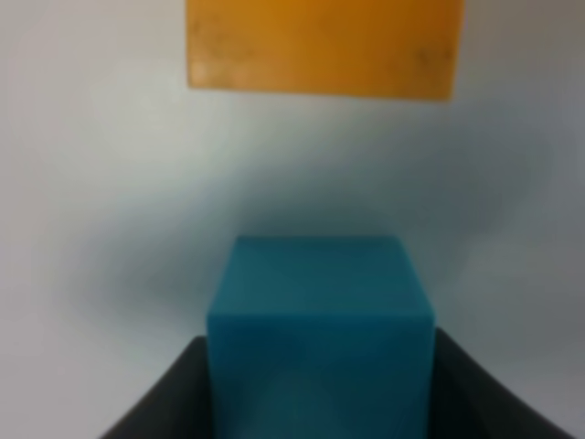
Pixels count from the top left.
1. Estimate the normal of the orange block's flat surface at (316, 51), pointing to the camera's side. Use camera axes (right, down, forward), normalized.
(-0.03, 0.27, -0.96)
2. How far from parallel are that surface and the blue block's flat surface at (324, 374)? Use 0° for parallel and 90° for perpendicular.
2 deg
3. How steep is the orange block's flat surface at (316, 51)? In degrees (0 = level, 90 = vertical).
0 deg
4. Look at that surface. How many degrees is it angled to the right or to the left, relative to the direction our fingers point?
left by 2 deg
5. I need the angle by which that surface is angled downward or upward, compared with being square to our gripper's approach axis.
up by 6 deg
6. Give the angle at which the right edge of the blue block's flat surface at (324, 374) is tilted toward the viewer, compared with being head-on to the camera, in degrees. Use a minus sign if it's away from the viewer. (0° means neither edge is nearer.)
-3
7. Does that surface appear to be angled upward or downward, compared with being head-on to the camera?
down
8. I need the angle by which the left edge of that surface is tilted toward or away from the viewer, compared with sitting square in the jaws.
0 deg
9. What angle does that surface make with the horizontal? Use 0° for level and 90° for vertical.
1 deg
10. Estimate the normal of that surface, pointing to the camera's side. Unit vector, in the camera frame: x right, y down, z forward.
(0.00, 0.25, -0.97)
